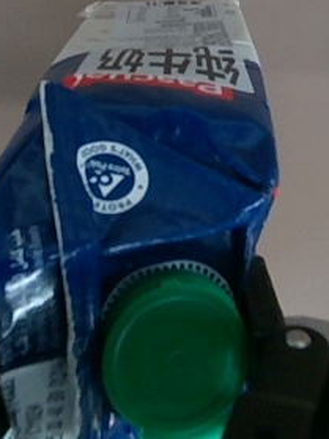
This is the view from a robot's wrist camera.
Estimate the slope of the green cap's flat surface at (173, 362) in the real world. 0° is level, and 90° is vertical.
23°.
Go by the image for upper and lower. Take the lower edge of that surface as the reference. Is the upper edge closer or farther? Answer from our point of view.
Closer.
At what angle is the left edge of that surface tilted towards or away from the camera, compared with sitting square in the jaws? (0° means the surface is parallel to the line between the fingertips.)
Towards the camera by 6°.
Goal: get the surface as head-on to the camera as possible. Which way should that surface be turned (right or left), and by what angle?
Turn it left by 6°.
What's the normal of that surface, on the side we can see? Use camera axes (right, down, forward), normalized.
(0.08, 0.30, -0.95)
